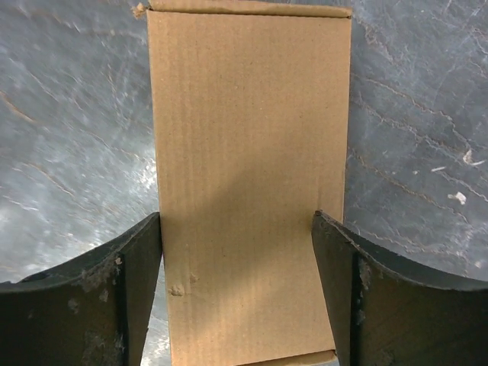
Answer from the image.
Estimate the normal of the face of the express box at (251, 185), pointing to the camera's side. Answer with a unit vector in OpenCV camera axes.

[0.17, 0.18, -0.97]

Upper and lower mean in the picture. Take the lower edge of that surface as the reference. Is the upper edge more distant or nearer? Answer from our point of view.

Nearer.

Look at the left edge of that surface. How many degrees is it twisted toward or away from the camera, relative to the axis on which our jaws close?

9 deg toward.

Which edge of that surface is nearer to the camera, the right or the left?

Left.

